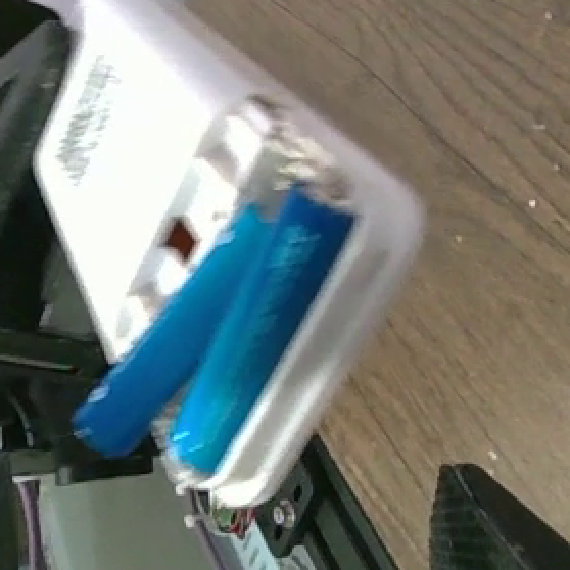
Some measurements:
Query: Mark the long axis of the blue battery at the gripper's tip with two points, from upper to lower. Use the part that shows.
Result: <328, 199> and <185, 463>
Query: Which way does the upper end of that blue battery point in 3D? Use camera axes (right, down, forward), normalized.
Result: (0.45, -0.83, -0.33)
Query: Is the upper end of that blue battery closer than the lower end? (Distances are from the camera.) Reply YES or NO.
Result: YES
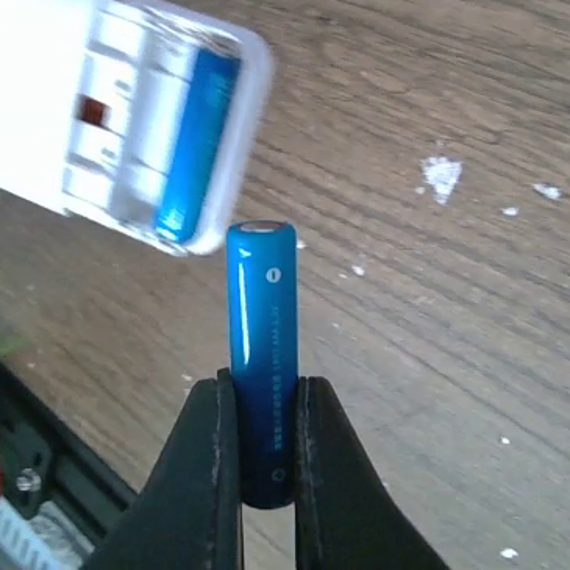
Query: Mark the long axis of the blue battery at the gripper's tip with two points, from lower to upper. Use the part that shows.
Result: <271, 508> and <255, 222>
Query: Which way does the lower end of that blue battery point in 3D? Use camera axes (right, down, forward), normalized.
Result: (0.05, 0.96, 0.26)
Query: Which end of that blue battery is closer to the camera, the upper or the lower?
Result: Upper.
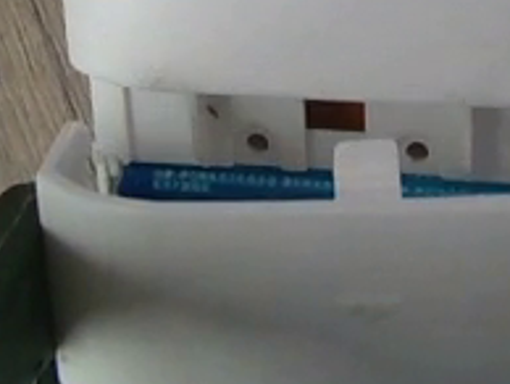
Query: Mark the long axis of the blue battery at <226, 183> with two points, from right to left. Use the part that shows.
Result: <332, 185> and <117, 181>
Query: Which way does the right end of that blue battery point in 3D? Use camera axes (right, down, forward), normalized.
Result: (0.98, 0.04, -0.21)
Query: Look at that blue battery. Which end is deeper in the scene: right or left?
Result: Left.
